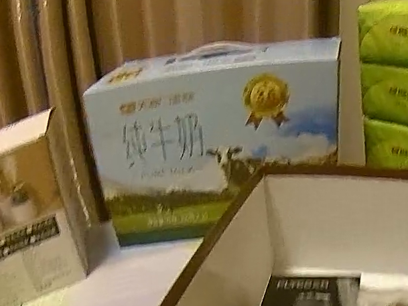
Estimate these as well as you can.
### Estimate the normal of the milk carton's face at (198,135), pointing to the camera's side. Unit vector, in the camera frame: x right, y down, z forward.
(-0.22, 0.36, -0.90)

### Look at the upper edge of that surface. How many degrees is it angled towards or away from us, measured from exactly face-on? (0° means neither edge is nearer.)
20° towards

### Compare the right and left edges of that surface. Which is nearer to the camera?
Right

